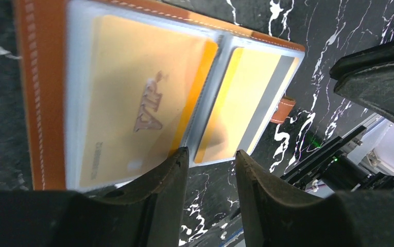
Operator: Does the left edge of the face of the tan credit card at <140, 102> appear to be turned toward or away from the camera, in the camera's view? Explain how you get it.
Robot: Normal (right, down, forward): [0.48, 0.57, -0.66]
Result: toward
